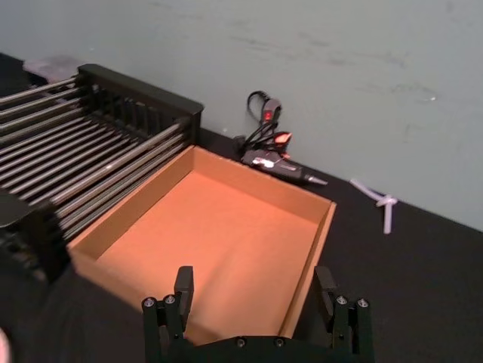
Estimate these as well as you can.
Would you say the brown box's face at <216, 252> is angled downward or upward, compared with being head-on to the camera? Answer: upward
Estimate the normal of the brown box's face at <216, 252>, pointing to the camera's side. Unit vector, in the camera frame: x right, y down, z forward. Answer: (0.13, -0.77, -0.62)
